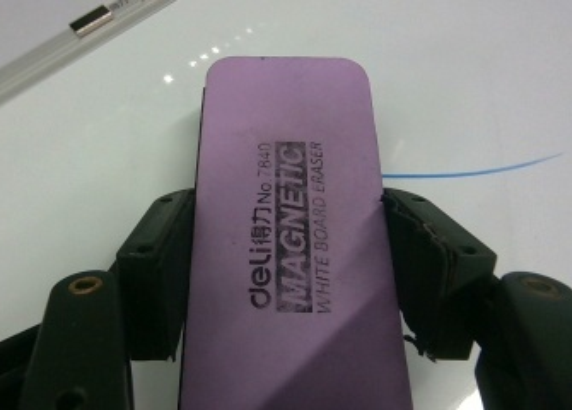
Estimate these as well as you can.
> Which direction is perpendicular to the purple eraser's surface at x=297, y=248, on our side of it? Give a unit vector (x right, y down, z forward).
[0.08, -0.37, -0.93]
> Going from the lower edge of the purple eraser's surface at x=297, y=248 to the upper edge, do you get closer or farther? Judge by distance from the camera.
Farther.
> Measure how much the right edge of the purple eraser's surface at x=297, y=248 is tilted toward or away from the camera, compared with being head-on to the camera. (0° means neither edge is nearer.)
Away from the camera by 7°.
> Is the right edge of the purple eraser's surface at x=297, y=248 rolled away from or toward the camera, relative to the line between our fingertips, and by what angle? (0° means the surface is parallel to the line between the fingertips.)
0°.
